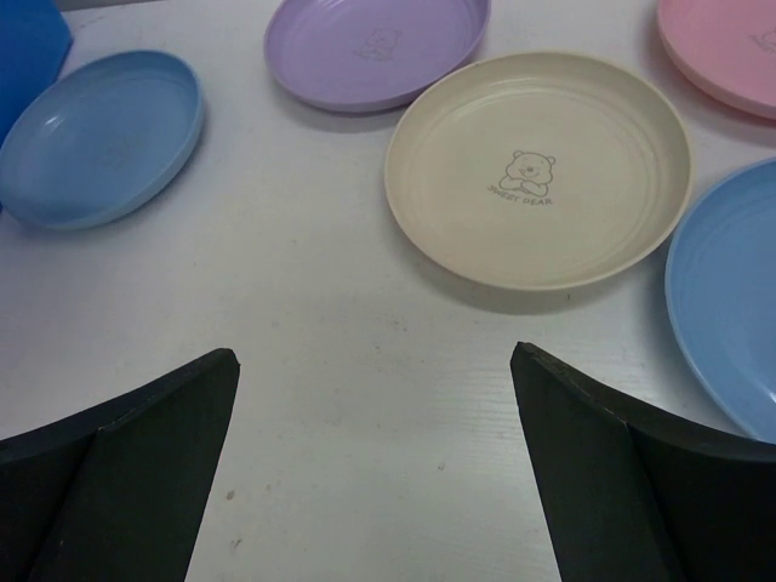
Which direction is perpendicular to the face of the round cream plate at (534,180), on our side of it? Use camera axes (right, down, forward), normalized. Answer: (-0.19, -0.41, -0.89)
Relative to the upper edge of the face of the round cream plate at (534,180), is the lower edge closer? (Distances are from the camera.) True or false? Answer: true
